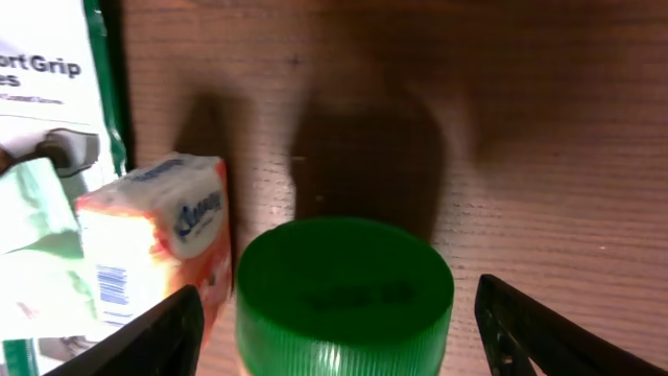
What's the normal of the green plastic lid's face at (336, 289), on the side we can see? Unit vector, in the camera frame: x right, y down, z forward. x=0.08, y=-0.88, z=-0.46
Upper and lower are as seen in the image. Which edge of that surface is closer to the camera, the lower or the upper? Lower
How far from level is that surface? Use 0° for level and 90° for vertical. 84°
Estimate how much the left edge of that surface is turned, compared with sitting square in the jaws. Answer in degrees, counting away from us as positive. -4
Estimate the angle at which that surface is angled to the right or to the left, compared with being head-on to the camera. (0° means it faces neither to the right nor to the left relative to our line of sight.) 7° right
